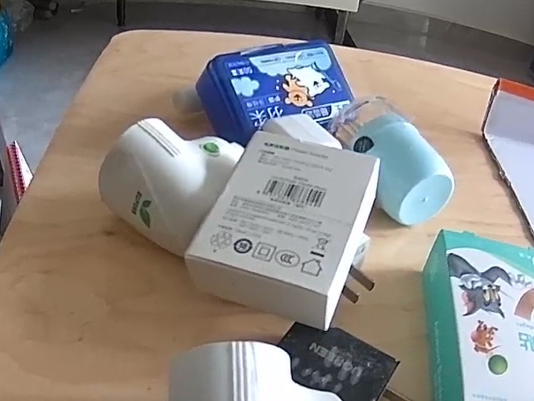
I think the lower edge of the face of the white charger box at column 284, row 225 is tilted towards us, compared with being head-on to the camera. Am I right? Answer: Yes.
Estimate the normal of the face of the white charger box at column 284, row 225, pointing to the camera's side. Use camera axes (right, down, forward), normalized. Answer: [-0.08, -0.67, -0.73]
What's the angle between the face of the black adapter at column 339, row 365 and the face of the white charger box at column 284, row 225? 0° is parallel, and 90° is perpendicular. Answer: 13 degrees.
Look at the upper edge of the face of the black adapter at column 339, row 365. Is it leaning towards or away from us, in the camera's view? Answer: Away from us.
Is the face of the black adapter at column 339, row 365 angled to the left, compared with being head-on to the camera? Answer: No.
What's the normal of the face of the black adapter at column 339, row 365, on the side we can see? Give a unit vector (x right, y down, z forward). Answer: [0.10, -0.76, -0.64]
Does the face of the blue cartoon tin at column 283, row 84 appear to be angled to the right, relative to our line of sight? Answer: Yes.
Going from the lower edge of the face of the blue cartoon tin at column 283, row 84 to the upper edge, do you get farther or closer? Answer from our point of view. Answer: Farther.
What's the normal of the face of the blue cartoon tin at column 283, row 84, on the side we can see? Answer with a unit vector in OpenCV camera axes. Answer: [0.45, -0.25, -0.86]
